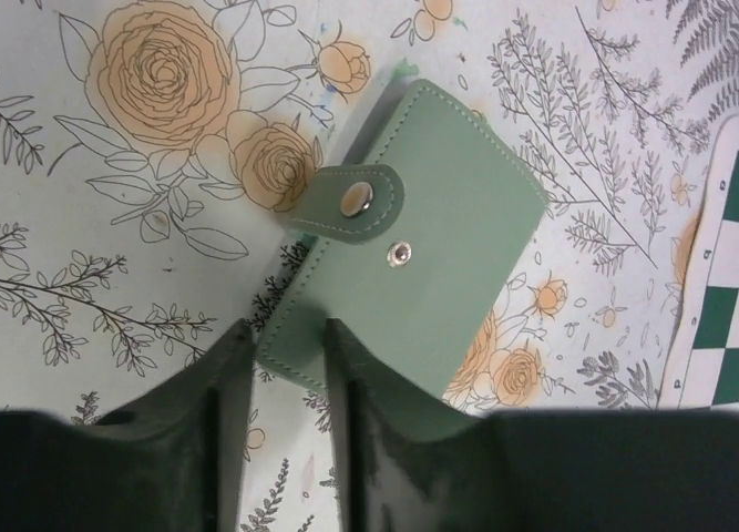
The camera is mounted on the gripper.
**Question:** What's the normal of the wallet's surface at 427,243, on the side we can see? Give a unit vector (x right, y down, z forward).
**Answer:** (0.49, 0.20, -0.85)

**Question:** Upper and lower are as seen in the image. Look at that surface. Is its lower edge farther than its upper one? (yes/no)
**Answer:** Yes

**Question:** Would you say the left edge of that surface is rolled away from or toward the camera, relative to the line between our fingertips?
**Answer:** Toward

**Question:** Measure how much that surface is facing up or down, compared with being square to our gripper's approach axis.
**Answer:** Up by 37°

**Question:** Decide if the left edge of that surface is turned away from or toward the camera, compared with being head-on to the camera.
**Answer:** Toward

